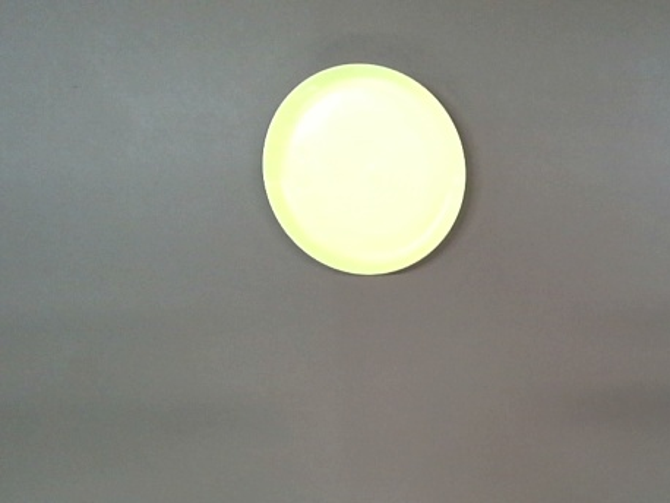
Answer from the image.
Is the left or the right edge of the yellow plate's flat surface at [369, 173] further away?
The left edge.
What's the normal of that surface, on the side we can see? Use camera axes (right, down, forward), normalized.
x=-0.22, y=0.13, z=-0.97
